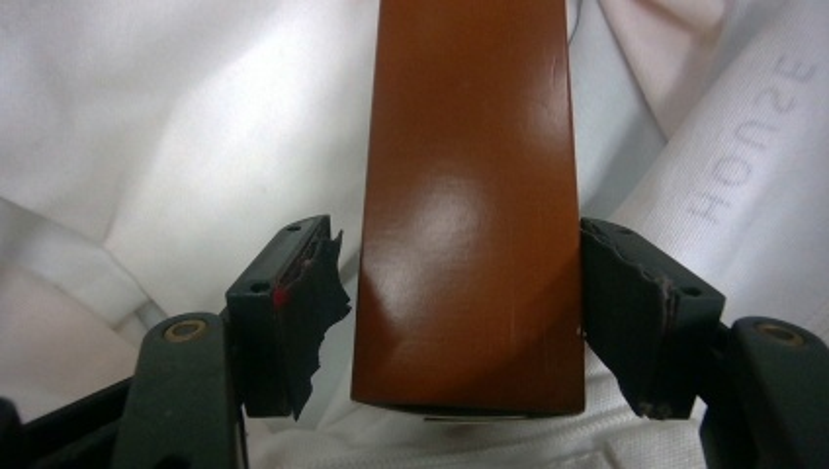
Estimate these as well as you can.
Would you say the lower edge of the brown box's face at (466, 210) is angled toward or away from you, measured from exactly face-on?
Toward me
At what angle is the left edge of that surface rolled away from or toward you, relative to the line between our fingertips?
Away from me by 3 degrees
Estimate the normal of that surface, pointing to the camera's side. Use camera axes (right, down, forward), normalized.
x=-0.05, y=-0.25, z=-0.97
